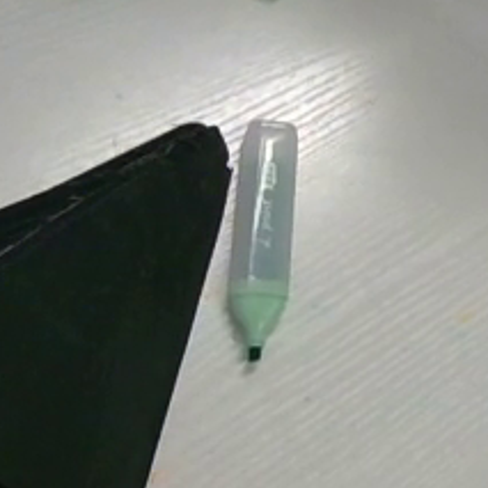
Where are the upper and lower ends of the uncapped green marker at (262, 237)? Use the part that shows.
(271, 120) and (252, 360)
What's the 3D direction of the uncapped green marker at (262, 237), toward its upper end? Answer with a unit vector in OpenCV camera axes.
(0.06, -0.93, 0.35)
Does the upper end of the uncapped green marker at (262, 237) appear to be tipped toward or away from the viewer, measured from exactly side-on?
Away.
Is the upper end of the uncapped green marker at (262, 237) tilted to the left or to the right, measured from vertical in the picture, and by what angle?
5° right.
